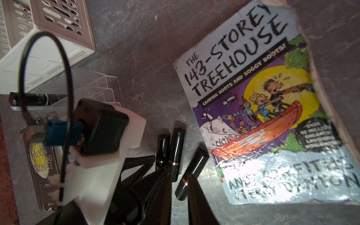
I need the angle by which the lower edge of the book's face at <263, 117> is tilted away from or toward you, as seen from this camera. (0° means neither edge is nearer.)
away by 11 degrees
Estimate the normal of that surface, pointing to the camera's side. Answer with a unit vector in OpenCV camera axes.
[-0.49, 0.16, -0.86]
